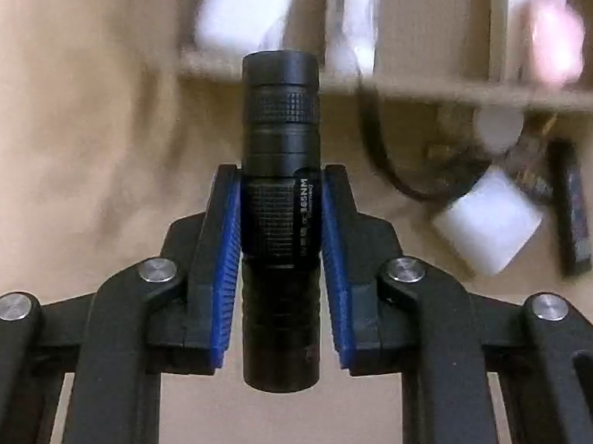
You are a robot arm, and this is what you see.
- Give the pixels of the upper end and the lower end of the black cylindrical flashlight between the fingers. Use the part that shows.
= (285,50) and (281,393)
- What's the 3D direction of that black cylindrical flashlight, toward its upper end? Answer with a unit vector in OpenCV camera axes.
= x=0.01, y=-1.00, z=-0.10
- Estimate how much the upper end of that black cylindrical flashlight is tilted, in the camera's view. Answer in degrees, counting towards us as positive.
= 7
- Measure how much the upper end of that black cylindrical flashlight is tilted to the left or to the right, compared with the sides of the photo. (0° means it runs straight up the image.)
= To the right by 1°.
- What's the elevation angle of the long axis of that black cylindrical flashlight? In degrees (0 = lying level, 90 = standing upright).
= 8°.
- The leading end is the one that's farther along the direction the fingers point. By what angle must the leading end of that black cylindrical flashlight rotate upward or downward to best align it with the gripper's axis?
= Turn it downward by 60°.
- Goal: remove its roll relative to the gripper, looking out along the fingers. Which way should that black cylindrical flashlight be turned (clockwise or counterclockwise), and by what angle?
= 0°.
